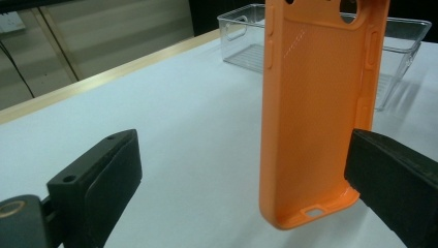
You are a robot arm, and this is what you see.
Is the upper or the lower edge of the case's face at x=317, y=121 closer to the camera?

the upper edge

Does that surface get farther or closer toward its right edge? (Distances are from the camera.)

farther

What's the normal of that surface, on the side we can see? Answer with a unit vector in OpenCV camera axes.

x=0.38, y=0.17, z=-0.91

